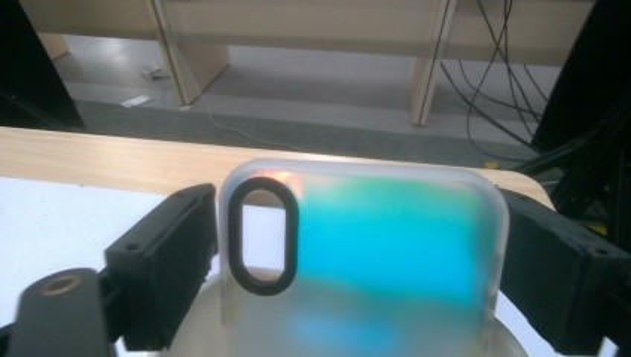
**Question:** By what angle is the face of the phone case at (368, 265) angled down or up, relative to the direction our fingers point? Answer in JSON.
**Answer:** {"direction": "up", "degrees": 6}

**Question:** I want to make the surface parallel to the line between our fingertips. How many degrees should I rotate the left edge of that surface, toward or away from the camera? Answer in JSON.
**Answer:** {"turn": "toward", "degrees": 5}

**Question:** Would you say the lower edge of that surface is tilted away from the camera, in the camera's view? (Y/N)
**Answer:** Y

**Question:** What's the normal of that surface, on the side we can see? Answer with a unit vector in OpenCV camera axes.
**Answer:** x=-0.09, y=0.20, z=-0.98

